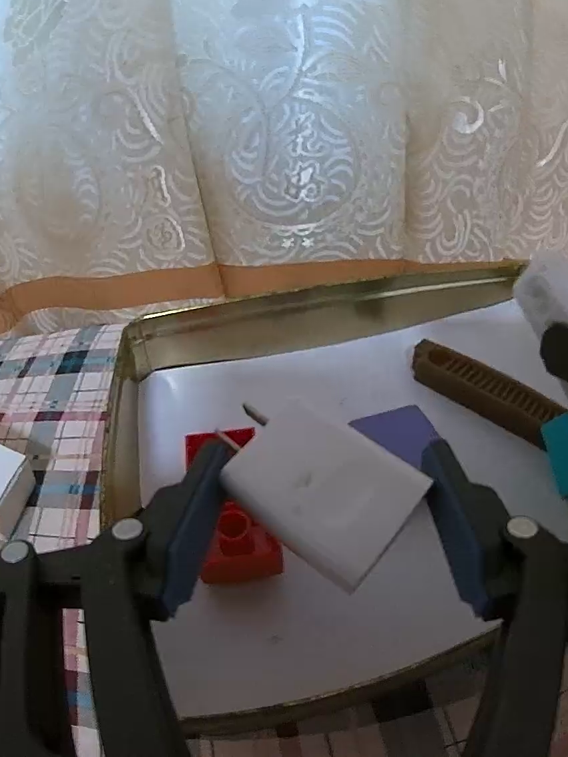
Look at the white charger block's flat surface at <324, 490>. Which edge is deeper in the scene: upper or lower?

The upper edge.

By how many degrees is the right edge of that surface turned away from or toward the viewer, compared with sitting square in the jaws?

4° toward the viewer.

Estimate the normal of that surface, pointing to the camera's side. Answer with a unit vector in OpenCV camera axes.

[-0.14, -0.53, -0.84]

